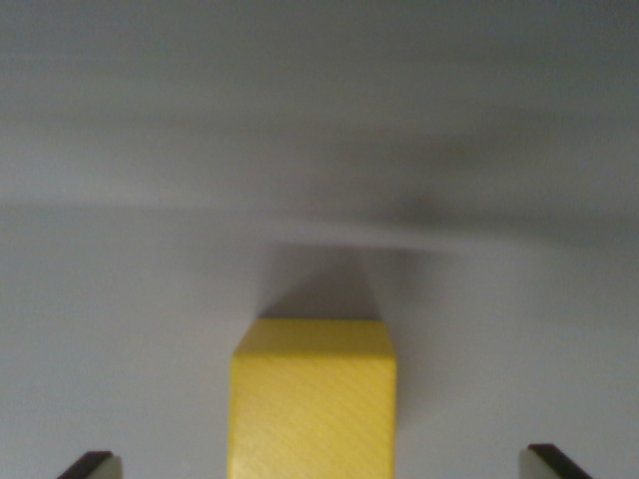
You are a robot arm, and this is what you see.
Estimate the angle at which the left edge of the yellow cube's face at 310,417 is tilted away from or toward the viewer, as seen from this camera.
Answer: 2° away.
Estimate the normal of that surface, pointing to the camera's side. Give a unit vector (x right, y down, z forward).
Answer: x=-0.02, y=0.03, z=-1.00
